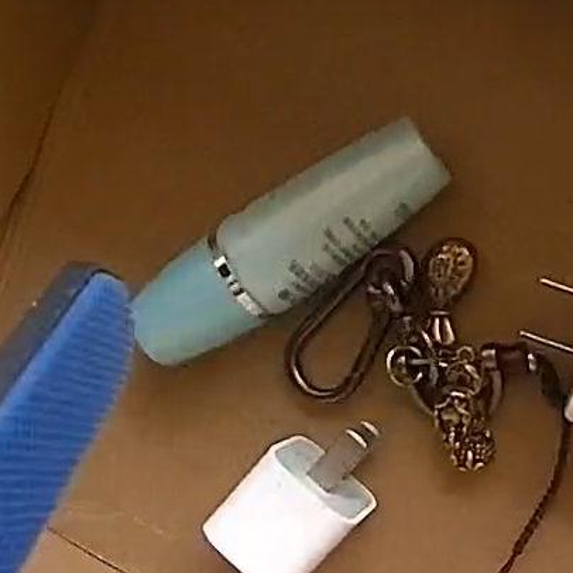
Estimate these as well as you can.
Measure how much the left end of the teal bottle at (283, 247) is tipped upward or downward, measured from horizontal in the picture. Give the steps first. Ends: left (137, 348); right (429, 143)
Result: 35 degrees downward
